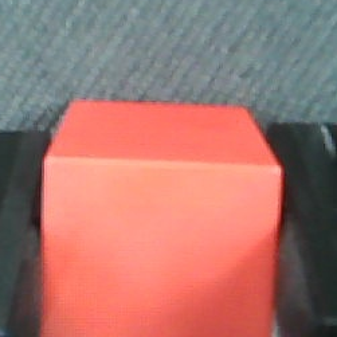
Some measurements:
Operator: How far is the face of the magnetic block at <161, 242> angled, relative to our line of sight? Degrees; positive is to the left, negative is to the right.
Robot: -3
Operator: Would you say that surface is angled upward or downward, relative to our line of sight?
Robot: Down
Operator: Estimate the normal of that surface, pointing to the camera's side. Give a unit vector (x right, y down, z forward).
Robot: [0.06, 0.32, -0.95]
